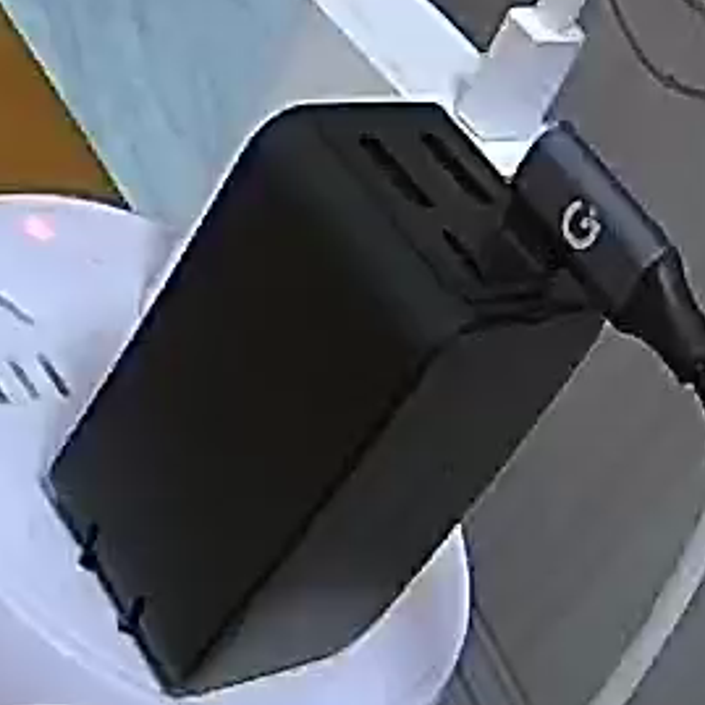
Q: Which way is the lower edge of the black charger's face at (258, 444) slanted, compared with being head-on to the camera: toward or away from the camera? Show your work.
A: Normal (right, down, forward): (-0.63, 0.13, -0.77)
Result: away from the camera
